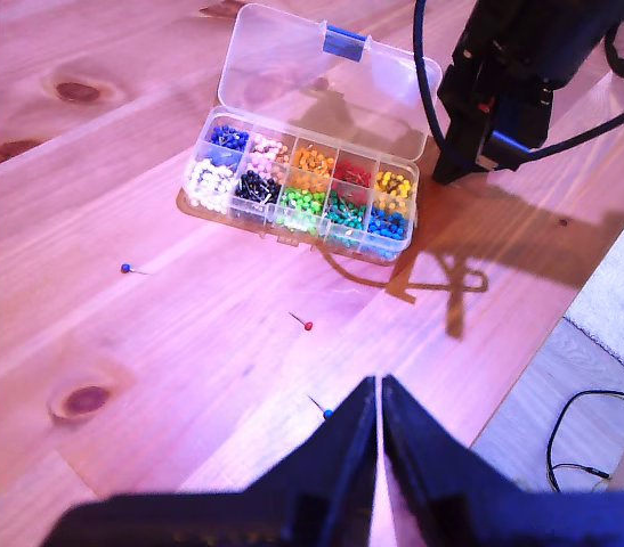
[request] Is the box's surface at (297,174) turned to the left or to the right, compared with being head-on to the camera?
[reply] Right
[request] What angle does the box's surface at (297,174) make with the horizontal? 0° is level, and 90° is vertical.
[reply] 5°
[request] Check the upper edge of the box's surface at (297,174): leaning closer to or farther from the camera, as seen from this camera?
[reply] Farther
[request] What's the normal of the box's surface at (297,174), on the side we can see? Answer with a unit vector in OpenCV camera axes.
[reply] [0.16, -0.57, -0.81]
